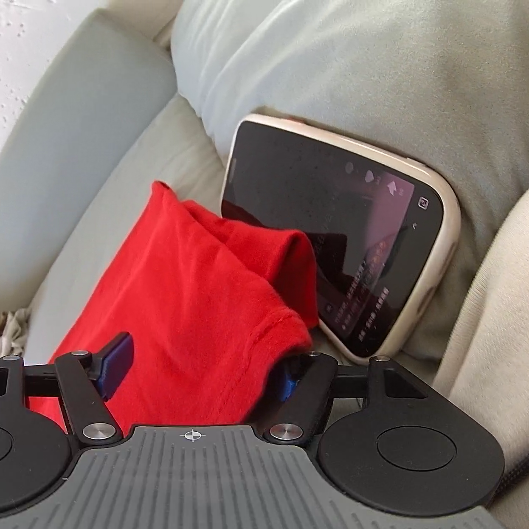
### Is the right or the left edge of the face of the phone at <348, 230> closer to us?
right

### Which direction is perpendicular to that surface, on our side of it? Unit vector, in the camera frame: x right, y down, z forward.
(-0.82, 0.01, -0.57)

